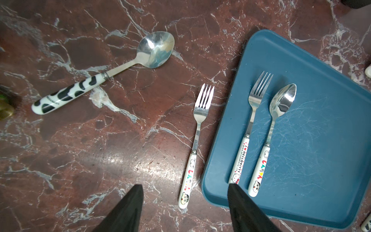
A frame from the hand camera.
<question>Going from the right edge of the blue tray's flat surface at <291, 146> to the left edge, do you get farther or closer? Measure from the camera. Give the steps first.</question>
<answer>Normal (right, down, forward): x=0.20, y=0.11, z=-0.97
Result: closer</answer>
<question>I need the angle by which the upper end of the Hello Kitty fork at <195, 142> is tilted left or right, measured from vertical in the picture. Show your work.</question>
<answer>Ends: upper <206, 84>; lower <182, 209>
Result: right by 11°</answer>
